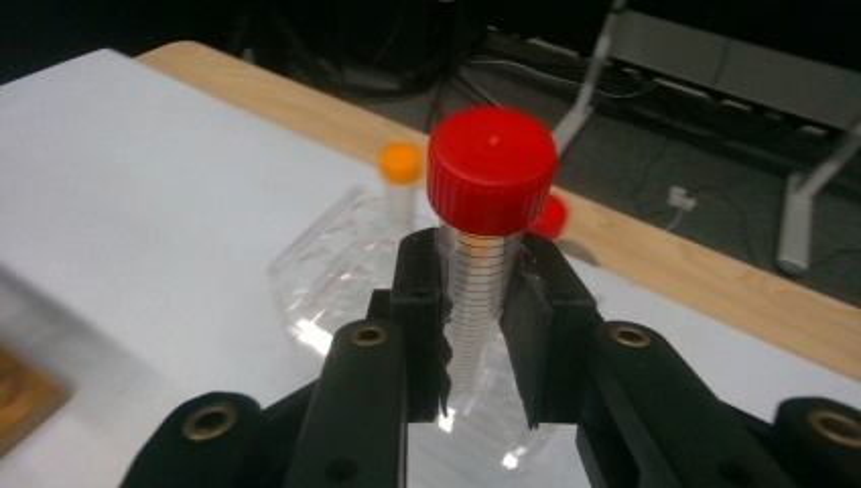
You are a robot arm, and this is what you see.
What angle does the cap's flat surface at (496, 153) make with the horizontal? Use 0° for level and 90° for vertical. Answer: 9°
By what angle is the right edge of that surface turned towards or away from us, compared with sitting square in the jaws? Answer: Away by 1°
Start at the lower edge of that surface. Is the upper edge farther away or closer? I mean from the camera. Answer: Farther away
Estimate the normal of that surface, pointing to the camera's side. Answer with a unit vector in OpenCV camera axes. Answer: (0.02, -0.56, -0.83)
